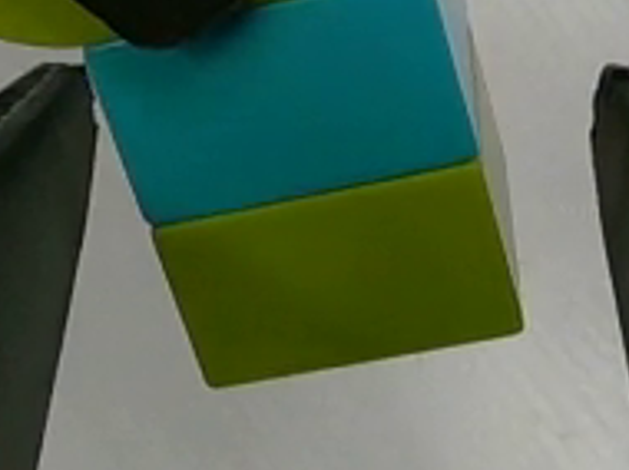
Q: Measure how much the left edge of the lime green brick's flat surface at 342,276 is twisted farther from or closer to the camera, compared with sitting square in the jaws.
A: 2 degrees farther
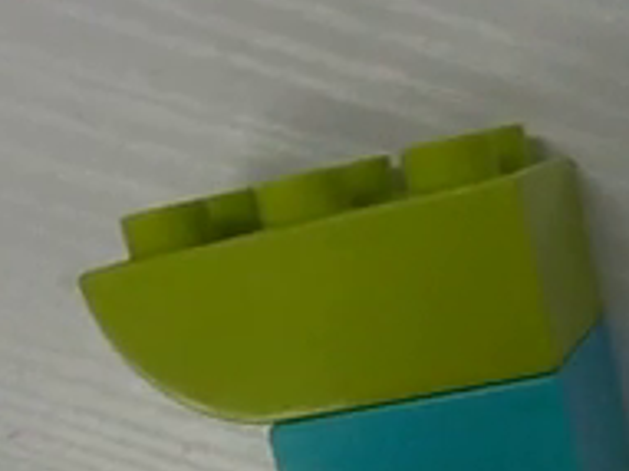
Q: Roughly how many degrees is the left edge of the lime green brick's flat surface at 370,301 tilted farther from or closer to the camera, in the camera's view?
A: 16 degrees farther
